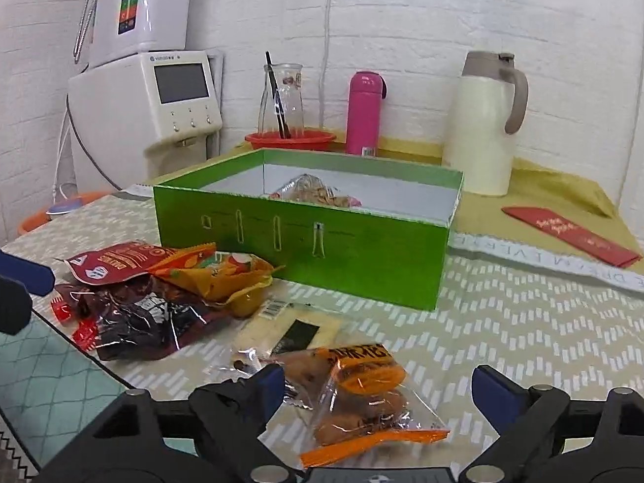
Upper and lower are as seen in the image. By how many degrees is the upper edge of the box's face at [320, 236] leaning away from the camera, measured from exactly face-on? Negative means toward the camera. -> -23
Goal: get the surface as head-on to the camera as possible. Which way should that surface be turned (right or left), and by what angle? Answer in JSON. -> {"turn": "right", "degrees": 25}
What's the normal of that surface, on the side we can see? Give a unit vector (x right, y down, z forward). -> [-0.39, 0.38, -0.84]
